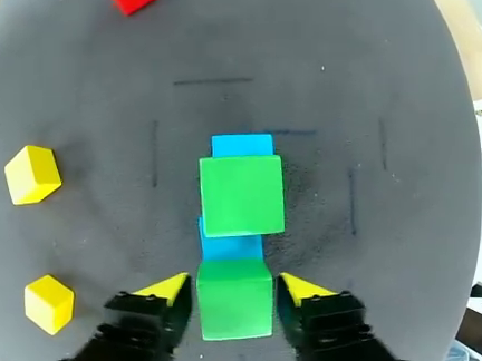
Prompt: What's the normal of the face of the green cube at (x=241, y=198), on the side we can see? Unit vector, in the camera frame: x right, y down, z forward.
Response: [0.08, -0.02, -1.00]

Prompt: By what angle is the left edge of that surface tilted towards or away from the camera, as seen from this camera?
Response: 5° towards

